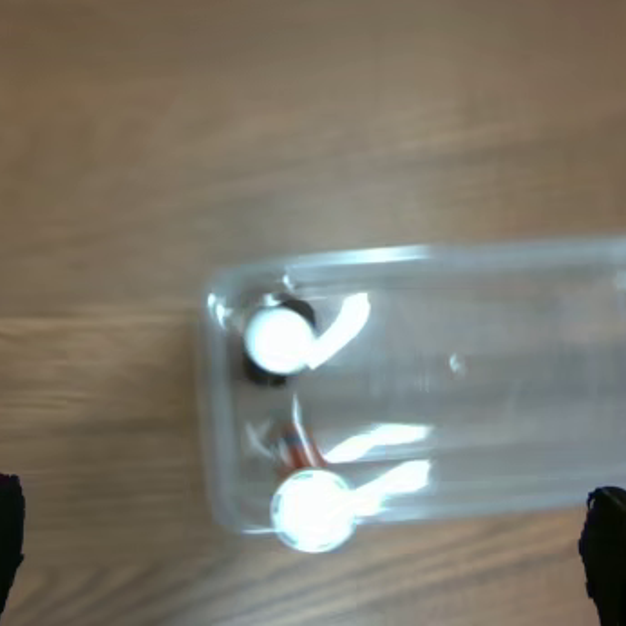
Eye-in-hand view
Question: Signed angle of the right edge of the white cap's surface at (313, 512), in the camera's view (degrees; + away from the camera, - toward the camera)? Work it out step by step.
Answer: Normal (right, down, forward): (0.02, -0.01, -1.00)
Result: 1

